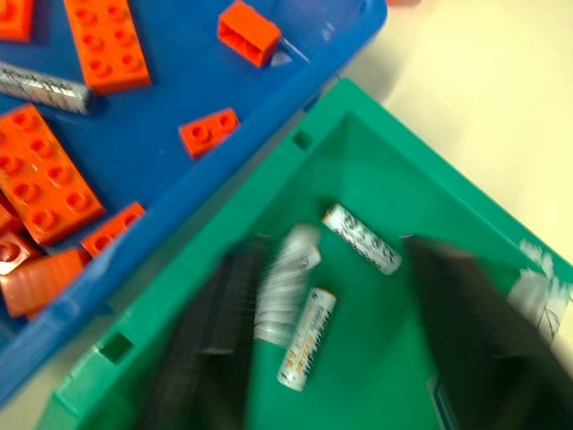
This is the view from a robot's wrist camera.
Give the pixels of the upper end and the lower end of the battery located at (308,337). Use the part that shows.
(326,291) and (288,387)

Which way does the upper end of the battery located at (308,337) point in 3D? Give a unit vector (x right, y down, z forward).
(0.40, -0.88, 0.26)

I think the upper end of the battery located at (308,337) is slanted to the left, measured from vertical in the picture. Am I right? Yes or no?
no

